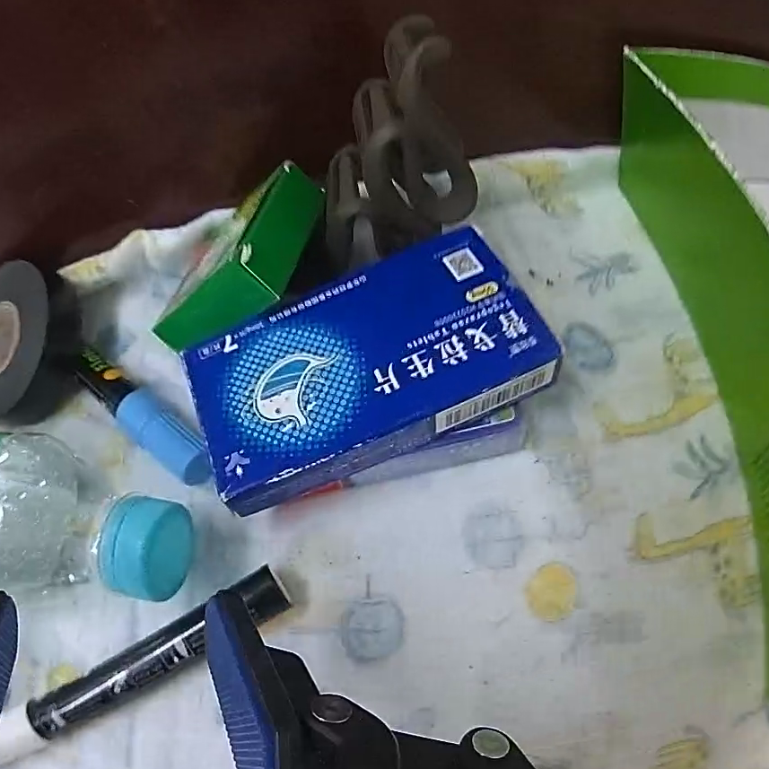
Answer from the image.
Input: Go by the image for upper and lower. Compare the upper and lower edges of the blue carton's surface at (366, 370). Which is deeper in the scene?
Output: Upper.
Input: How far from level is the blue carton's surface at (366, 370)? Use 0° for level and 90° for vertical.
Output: 1°.
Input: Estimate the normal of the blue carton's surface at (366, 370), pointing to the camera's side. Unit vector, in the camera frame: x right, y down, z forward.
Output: x=-0.09, y=-0.49, z=-0.87
